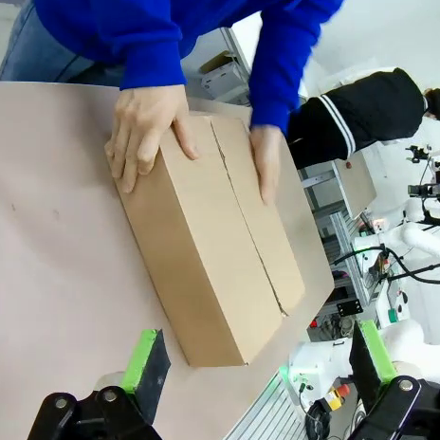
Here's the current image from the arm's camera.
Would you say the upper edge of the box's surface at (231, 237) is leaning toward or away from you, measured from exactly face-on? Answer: away from me
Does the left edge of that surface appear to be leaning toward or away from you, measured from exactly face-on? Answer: toward me
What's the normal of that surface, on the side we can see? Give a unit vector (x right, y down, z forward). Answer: [0.76, -0.28, -0.58]
